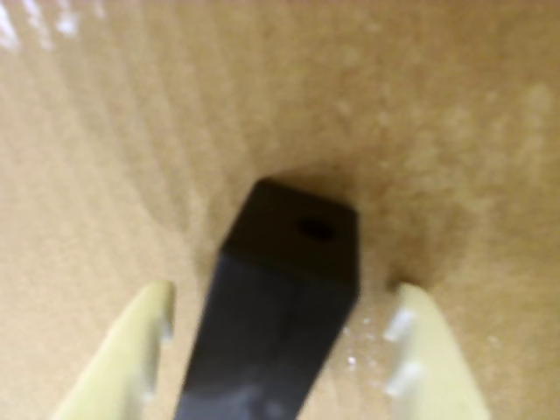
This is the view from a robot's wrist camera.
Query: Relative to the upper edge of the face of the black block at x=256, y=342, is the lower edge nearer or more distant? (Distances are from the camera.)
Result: More distant.
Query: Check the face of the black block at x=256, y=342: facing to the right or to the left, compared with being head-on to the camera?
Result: To the left.
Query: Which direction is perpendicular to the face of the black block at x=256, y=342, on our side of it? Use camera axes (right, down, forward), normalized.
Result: x=-0.16, y=0.47, z=-0.87
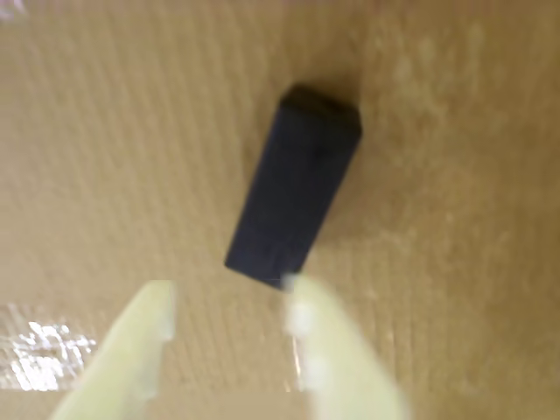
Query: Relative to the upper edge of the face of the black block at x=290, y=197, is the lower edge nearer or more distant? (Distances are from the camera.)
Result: More distant.
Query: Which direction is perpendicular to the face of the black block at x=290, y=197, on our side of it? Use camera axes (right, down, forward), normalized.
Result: x=-0.08, y=0.29, z=-0.95
